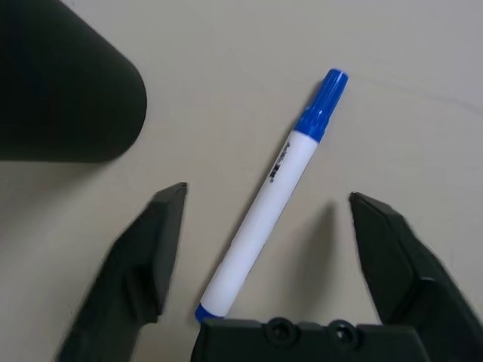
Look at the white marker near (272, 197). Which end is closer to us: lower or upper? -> Upper
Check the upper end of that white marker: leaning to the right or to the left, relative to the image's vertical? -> Right
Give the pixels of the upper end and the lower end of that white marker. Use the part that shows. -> (341, 70) and (203, 324)
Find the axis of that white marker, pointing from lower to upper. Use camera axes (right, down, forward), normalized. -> (0.46, -0.88, -0.12)
